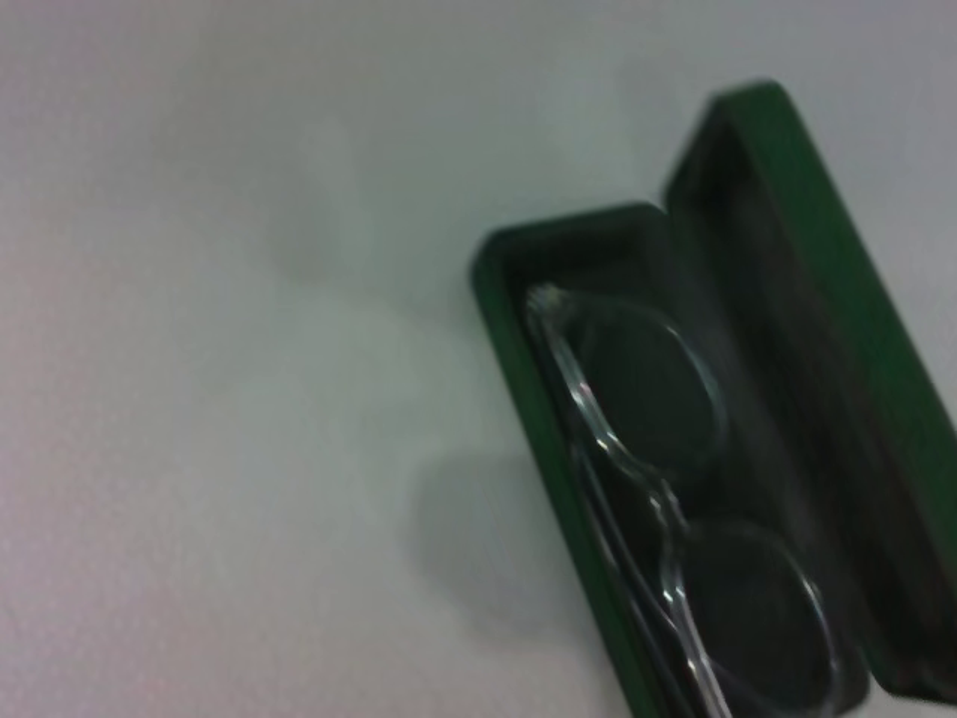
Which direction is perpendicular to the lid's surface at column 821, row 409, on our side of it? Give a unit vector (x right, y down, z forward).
(-0.94, 0.32, -0.11)
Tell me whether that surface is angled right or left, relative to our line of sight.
left
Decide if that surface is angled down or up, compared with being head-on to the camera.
down
